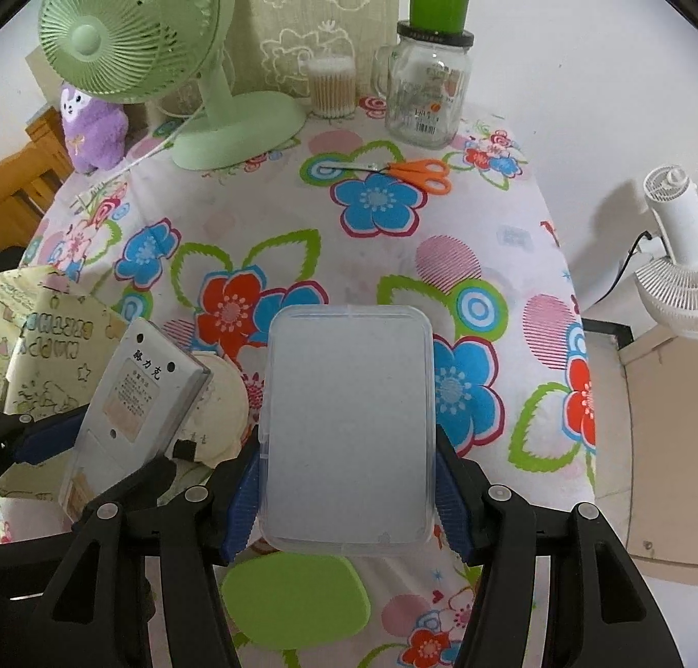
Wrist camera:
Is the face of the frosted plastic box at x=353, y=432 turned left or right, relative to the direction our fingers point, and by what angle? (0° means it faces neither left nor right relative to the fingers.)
Left by 3°.
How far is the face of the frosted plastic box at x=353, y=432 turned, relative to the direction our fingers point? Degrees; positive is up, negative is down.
29
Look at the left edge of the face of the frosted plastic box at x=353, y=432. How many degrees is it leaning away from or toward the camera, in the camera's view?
Away by 2°.
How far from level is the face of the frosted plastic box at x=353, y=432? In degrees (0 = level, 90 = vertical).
5°.
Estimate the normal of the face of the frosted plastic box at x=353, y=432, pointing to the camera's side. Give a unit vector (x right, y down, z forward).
(-0.04, -0.30, -0.95)
